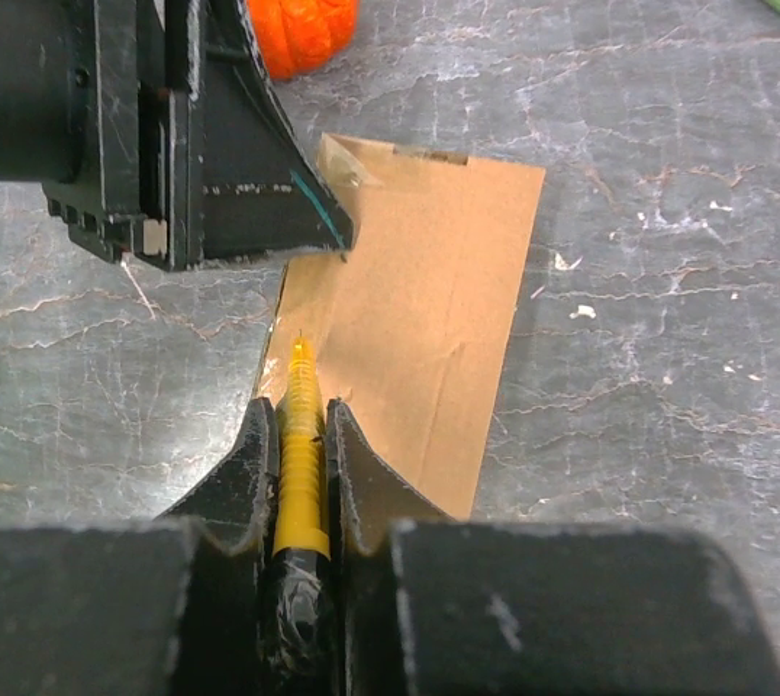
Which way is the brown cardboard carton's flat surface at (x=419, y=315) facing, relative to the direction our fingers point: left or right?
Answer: left
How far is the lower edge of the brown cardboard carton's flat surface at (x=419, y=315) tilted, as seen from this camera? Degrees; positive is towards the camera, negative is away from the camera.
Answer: -4
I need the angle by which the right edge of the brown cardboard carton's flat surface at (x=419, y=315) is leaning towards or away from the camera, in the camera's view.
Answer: 3 degrees towards
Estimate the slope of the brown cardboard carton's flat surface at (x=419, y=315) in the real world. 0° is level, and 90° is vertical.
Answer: 14 degrees
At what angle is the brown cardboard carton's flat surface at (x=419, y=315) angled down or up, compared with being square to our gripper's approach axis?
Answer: 44 degrees up
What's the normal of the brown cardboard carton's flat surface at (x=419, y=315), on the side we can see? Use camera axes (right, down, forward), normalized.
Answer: (-0.10, 0.12, -0.99)
